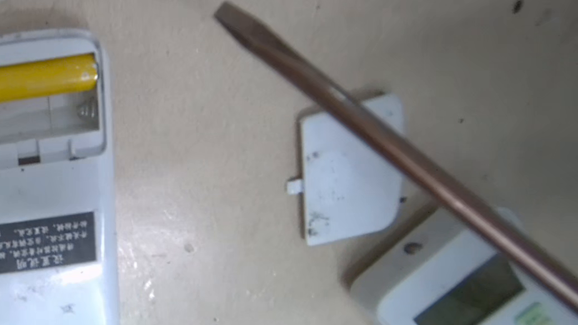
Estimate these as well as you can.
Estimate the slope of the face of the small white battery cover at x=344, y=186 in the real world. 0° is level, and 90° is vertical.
3°
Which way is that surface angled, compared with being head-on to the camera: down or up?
down
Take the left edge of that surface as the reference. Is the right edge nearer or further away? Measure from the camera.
further away
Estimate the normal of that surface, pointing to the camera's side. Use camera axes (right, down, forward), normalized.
[0.54, 0.29, -0.79]
